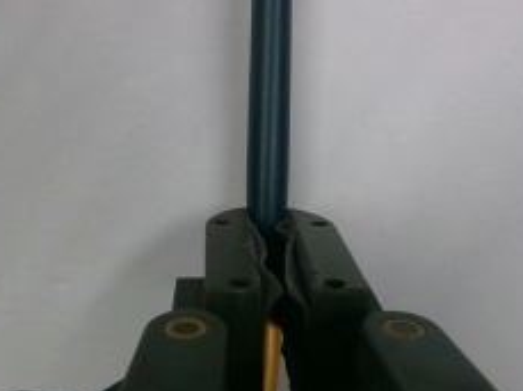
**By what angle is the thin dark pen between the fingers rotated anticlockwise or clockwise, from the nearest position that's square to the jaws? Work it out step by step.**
Ends: upper (271, 0); lower (266, 232)
Axis, lower to upper (right, down, forward): x=0.02, y=-1.00, z=-0.09
Fingers: x=-0.05, y=-0.16, z=0.98
Result: 0 deg

